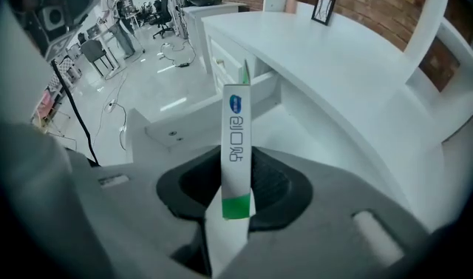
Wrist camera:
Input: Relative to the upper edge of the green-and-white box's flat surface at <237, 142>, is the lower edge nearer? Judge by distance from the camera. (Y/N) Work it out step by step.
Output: Normal (right, down, forward): (-0.05, 0.17, -0.98)
Result: N
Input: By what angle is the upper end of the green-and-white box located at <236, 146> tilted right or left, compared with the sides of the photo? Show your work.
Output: Ends: upper <236, 83>; lower <236, 218>
Result: 0°.
